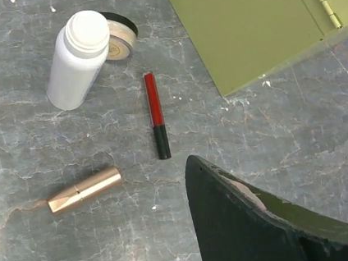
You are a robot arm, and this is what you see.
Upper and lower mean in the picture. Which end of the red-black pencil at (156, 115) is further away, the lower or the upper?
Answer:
the upper end
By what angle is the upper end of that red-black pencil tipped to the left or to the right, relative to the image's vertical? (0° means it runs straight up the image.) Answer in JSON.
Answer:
{"direction": "left", "degrees": 12}
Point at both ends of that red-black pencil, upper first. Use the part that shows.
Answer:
(147, 72) and (165, 159)
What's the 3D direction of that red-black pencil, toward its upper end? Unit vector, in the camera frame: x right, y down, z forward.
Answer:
[-0.20, -0.97, 0.15]
